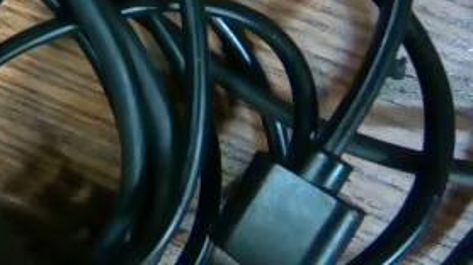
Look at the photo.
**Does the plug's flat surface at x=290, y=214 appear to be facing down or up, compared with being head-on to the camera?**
Down

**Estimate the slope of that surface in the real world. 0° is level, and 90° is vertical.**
16 deg

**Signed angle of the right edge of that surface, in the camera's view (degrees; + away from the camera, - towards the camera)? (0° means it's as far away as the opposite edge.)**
4

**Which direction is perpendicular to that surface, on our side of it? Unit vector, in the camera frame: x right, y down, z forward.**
x=0.02, y=0.32, z=-0.95

